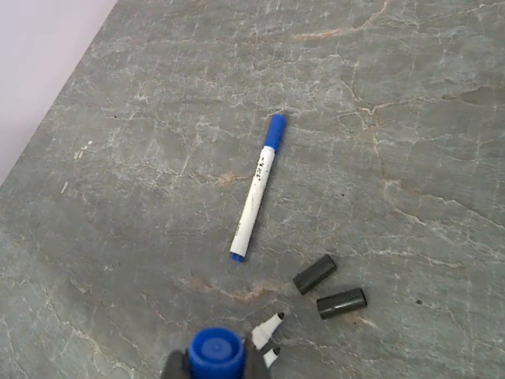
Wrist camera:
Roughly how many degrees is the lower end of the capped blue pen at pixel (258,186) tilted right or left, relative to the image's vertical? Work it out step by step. Ends: lower (235,260); upper (281,114)
Result: 17 degrees left.
